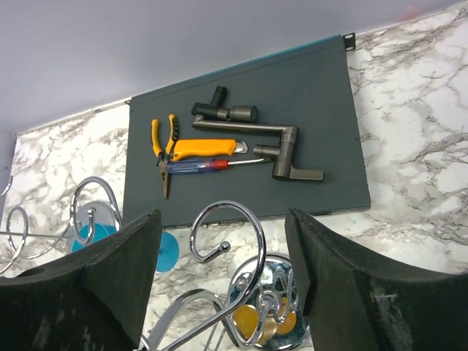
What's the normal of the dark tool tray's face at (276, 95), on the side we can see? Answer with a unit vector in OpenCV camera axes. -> (-0.39, -0.24, -0.89)
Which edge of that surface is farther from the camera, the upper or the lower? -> upper
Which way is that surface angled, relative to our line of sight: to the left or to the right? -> left
